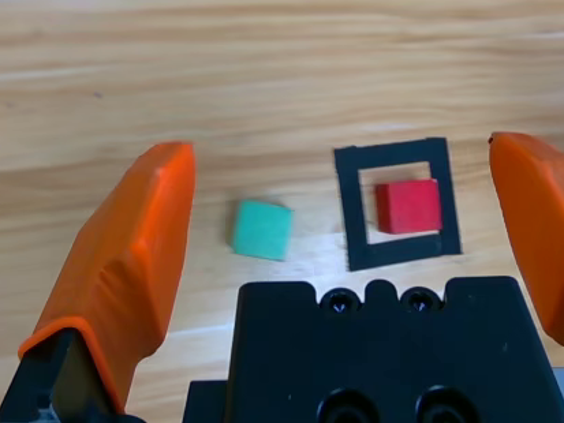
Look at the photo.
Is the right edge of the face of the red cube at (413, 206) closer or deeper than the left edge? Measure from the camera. Deeper.
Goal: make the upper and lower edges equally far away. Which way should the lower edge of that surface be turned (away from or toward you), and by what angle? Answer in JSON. {"turn": "toward", "degrees": 1}
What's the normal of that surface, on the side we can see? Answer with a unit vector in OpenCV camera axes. (0.12, 0.03, -0.99)
